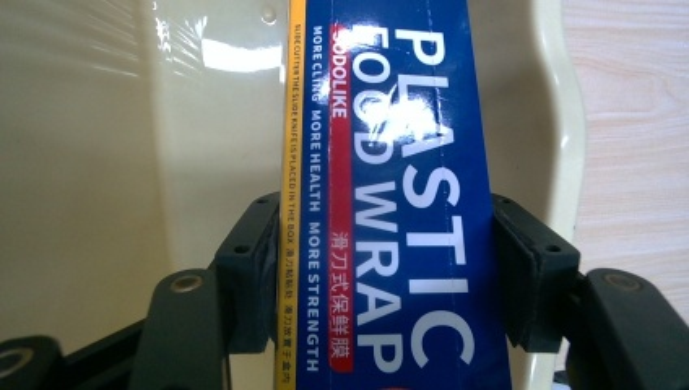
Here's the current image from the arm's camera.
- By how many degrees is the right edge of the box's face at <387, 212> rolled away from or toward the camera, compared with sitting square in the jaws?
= 5° away
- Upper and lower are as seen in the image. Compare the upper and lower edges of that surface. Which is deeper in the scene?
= upper
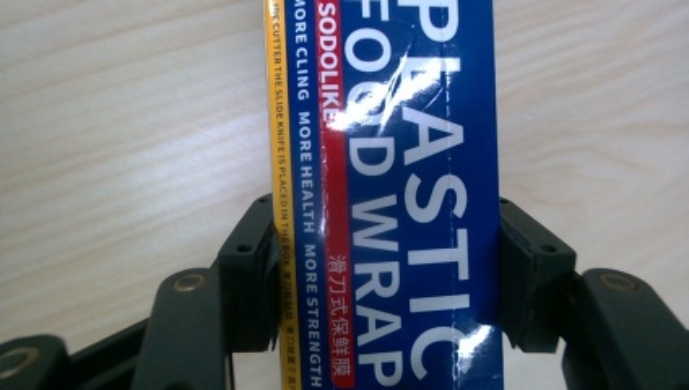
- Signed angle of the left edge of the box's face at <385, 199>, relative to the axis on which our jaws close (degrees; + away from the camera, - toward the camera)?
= -3
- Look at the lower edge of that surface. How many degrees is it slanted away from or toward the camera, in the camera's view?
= 1° away
